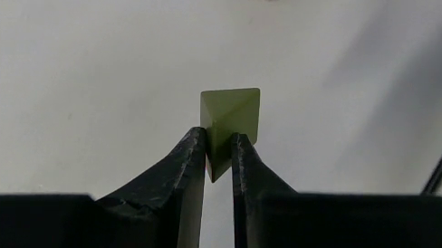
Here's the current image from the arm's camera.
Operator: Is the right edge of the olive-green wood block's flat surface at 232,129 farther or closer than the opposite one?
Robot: Farther
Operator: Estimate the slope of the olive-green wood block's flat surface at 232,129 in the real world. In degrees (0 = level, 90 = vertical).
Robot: 54°
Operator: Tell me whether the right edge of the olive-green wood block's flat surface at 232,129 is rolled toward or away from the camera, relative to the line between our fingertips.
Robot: Away from the camera
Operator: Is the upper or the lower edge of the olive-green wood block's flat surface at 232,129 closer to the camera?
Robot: The upper edge
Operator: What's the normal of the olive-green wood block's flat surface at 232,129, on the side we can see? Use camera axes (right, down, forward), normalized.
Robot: x=0.76, y=0.26, z=-0.59
